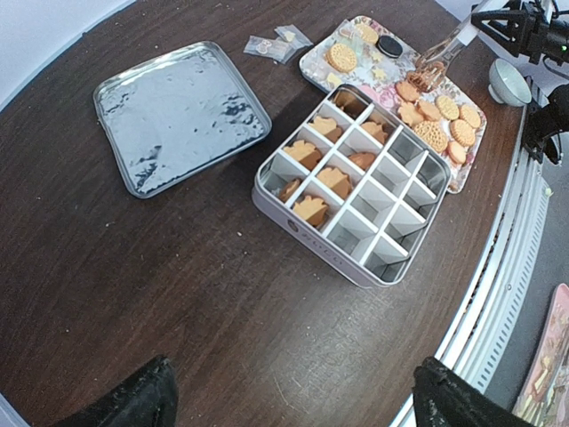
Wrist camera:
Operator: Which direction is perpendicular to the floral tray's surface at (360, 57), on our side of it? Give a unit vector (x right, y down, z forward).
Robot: [0.28, -0.17, -0.94]
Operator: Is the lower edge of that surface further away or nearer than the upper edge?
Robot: Nearer
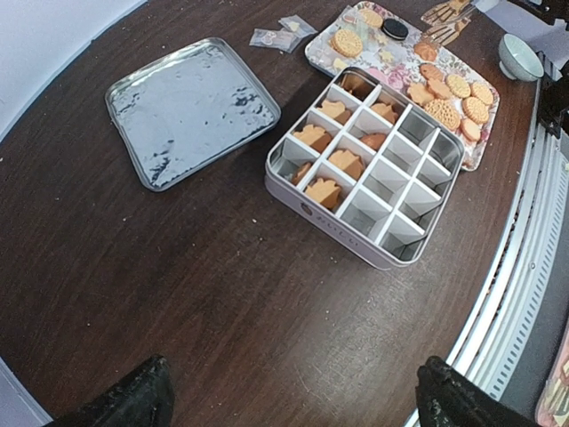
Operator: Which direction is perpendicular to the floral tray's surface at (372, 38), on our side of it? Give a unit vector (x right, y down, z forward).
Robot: [0.18, -0.18, -0.97]
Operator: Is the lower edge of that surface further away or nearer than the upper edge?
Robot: Nearer
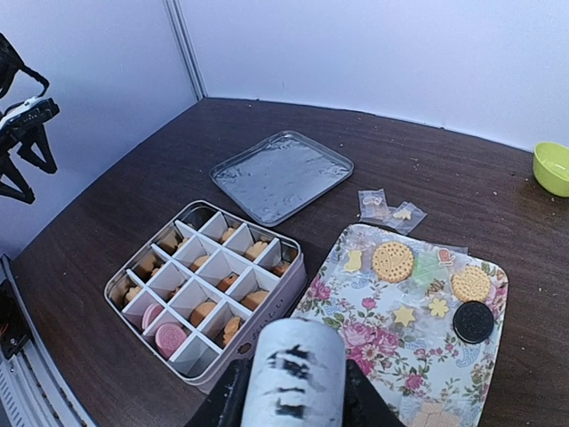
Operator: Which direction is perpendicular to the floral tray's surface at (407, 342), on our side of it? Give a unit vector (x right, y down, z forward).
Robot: [-0.19, -0.69, -0.70]
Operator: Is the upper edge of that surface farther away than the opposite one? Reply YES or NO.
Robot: YES
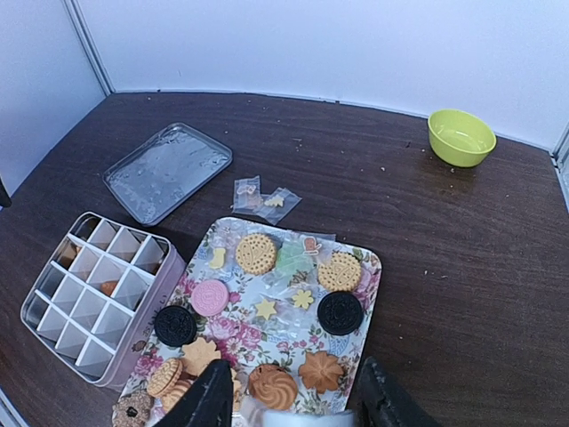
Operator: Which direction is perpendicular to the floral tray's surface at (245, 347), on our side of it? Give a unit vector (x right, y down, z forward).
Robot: [-0.18, -0.54, -0.82]
